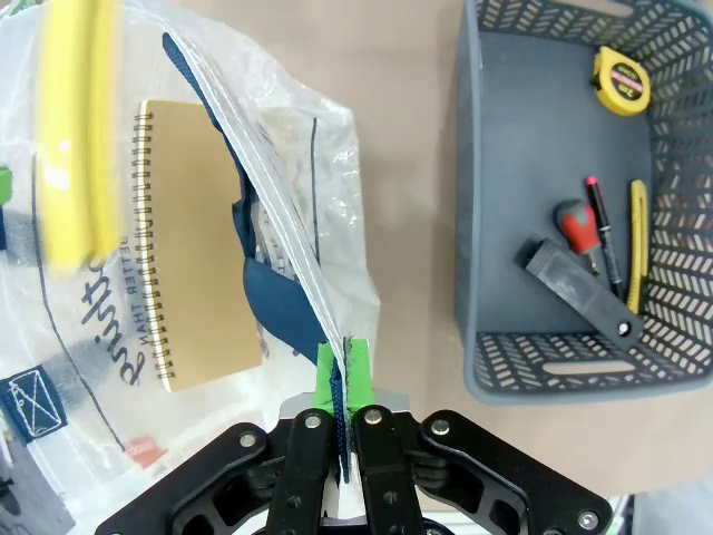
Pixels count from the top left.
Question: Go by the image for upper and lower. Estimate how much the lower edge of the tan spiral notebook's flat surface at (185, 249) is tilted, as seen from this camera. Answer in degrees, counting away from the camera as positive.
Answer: 2

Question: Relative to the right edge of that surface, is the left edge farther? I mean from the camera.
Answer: no

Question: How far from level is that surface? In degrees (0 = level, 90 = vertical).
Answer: 49°

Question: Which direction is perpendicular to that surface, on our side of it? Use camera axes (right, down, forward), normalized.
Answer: x=0.69, y=0.08, z=-0.72

